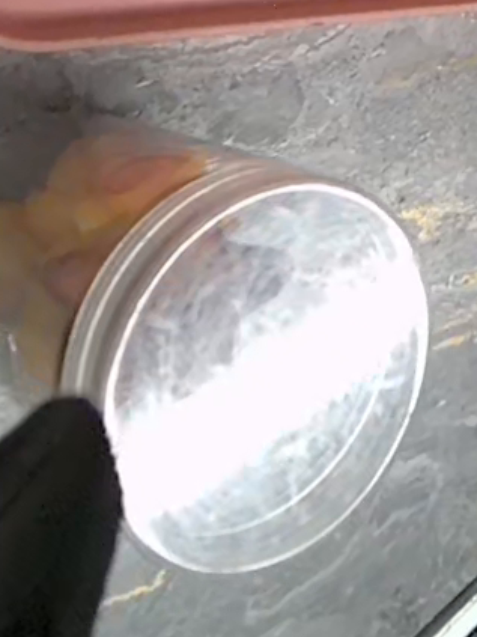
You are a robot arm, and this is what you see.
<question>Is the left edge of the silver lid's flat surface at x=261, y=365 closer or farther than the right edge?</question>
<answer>closer</answer>
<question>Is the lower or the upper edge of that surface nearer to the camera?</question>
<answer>upper</answer>
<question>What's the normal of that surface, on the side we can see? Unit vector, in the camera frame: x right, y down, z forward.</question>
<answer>(0.39, 0.27, -0.88)</answer>
